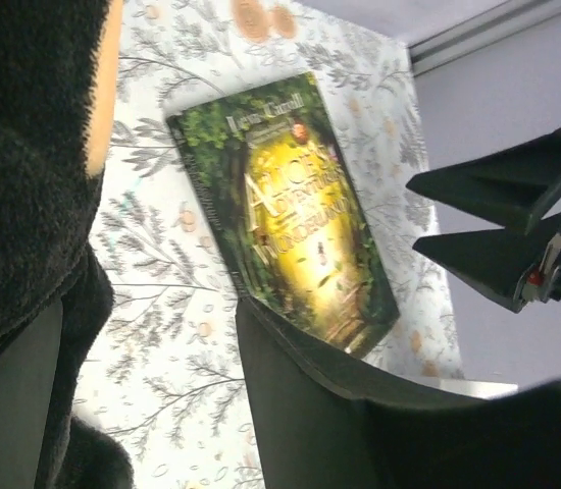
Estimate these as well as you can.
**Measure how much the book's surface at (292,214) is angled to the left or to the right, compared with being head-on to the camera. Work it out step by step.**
Normal (right, down, forward): [0.75, -0.14, -0.65]
Result: right by 51 degrees

